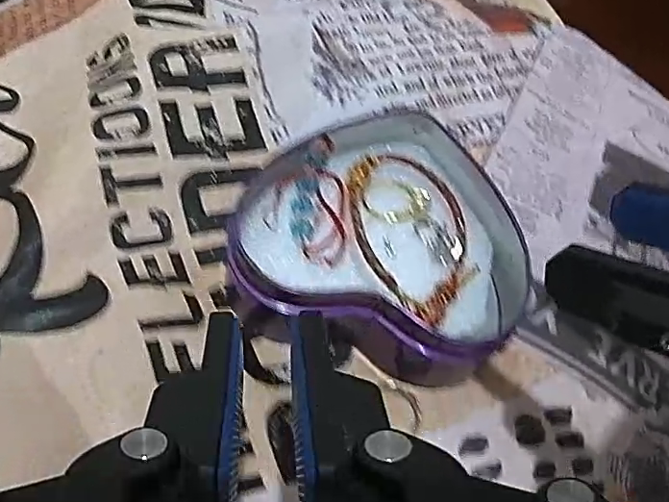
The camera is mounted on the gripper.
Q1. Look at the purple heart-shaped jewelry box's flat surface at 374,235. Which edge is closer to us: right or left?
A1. left

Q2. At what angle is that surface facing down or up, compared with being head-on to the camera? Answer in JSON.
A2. {"direction": "up", "degrees": 40}

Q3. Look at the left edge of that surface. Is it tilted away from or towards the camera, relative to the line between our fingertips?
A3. towards

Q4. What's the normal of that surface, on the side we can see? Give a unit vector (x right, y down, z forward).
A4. x=0.27, y=-0.59, z=-0.76

